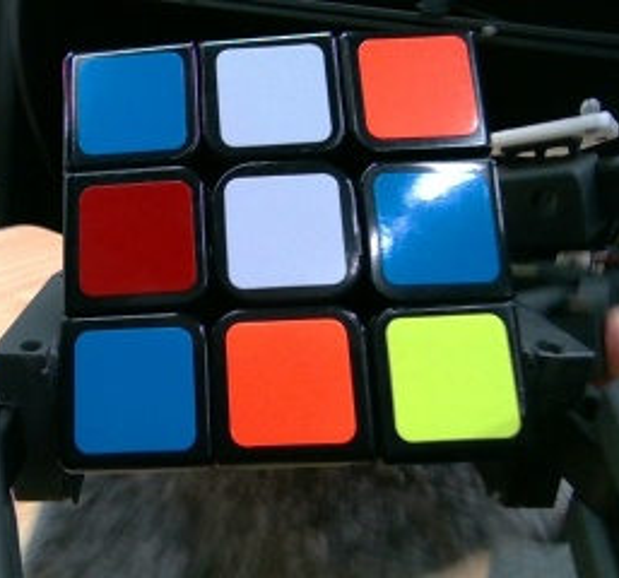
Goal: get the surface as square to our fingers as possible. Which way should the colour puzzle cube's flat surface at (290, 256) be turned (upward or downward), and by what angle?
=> turn it down by 25 degrees
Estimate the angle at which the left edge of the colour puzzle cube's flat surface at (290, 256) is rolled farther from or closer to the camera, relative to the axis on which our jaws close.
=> farther by 5 degrees
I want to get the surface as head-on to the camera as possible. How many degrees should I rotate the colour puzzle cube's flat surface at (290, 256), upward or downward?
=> turn it down by 11 degrees
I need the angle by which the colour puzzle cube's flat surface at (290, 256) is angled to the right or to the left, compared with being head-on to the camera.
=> right by 4 degrees
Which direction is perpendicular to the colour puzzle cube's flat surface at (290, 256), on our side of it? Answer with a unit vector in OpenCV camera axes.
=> (0.10, -0.12, -0.99)
